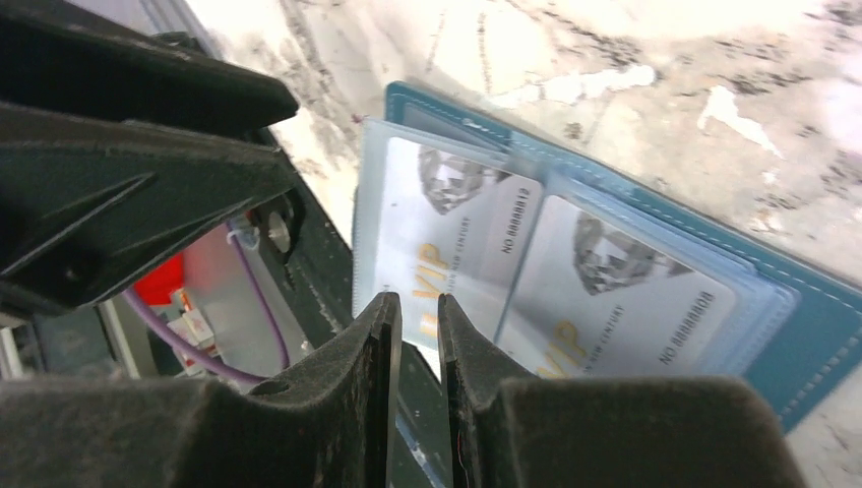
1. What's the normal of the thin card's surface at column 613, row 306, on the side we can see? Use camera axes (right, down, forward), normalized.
[-0.74, 0.28, -0.61]
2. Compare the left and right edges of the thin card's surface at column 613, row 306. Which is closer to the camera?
The right edge.
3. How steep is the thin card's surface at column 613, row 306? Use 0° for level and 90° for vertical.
0°.
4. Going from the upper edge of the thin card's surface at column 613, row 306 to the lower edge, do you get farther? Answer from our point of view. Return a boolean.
True
